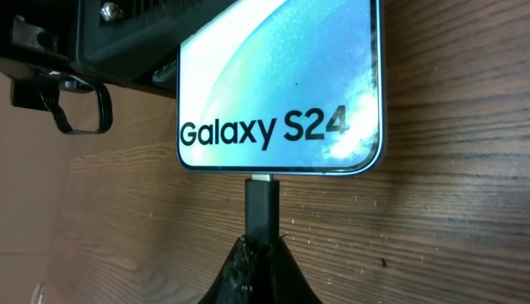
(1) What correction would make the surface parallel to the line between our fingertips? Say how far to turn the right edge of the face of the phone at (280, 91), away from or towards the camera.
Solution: Turn it away from the camera by 29 degrees
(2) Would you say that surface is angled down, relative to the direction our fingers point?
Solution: No
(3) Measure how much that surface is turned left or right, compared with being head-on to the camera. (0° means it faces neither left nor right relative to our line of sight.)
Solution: Left by 27 degrees
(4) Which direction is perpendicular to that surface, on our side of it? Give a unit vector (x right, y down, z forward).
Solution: [-0.49, -0.03, -0.87]
